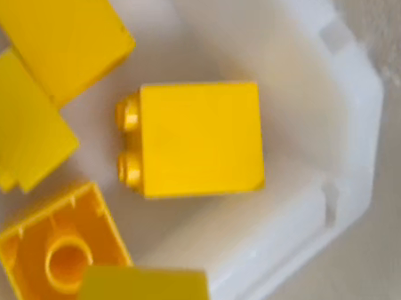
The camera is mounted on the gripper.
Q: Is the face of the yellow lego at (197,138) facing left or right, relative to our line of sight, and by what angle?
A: Right by 15 degrees
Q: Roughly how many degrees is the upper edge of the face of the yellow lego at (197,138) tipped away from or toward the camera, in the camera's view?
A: Toward by 1 degree
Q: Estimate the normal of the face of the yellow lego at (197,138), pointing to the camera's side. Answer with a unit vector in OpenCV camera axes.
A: x=0.26, y=0.04, z=-0.96
